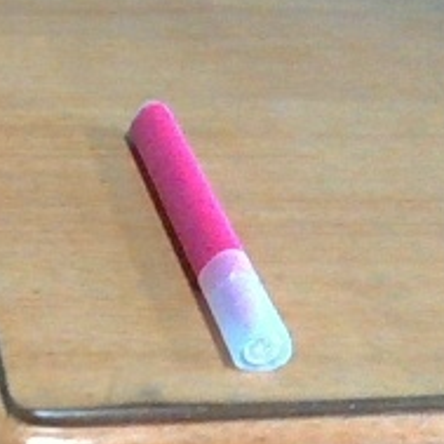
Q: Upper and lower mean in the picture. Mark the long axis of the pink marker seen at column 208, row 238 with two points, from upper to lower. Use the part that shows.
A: column 141, row 106 and column 274, row 369
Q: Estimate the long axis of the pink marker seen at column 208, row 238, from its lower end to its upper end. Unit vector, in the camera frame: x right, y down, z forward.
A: (-0.29, -0.54, 0.79)
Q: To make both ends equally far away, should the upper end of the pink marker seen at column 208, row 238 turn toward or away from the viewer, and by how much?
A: turn it toward the viewer by 53 degrees
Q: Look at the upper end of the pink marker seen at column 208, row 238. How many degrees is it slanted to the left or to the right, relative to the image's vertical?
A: left by 27 degrees
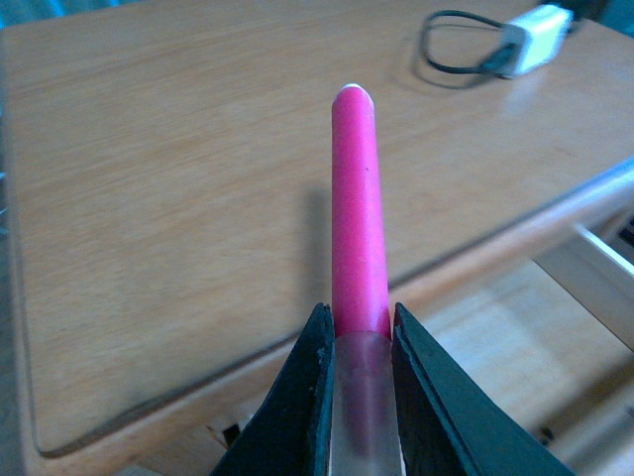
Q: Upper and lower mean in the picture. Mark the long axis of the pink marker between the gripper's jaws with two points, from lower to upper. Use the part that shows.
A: column 360, row 339 and column 350, row 84
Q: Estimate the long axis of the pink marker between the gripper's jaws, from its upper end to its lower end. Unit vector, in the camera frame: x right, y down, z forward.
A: (-0.02, 0.83, -0.56)
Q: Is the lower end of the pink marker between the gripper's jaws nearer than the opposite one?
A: yes
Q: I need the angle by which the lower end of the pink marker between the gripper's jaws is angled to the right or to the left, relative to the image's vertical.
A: right by 2 degrees
